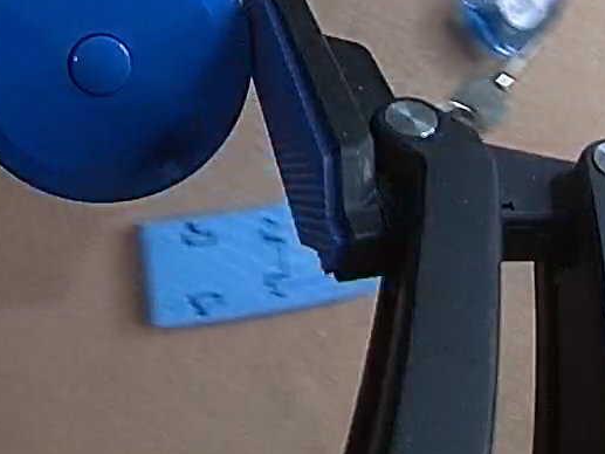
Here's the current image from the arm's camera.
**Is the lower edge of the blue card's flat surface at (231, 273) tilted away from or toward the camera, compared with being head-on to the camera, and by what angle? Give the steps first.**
Normal (right, down, forward): x=0.16, y=0.11, z=-0.98
Result: 10 degrees away from the camera

